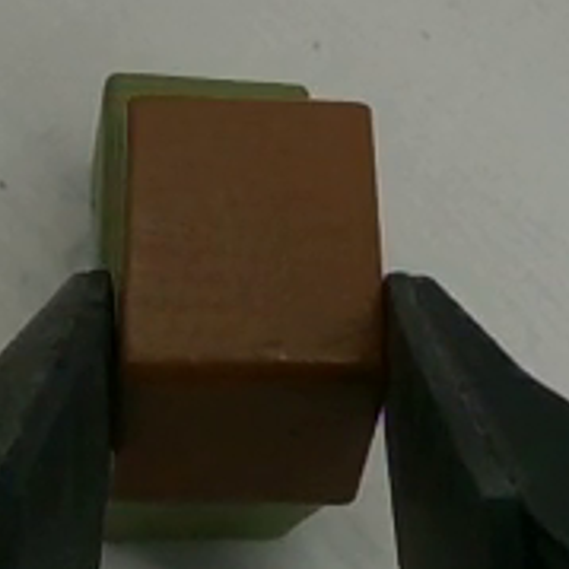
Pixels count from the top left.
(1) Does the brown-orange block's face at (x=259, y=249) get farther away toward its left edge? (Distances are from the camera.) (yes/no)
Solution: no
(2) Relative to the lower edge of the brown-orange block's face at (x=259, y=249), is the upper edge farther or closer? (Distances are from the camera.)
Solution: farther
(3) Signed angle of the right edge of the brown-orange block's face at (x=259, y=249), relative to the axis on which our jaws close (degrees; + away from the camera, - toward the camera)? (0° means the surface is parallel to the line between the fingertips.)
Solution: 8
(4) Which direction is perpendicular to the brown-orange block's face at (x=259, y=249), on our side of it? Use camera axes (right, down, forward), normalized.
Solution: x=0.15, y=-0.41, z=-0.90
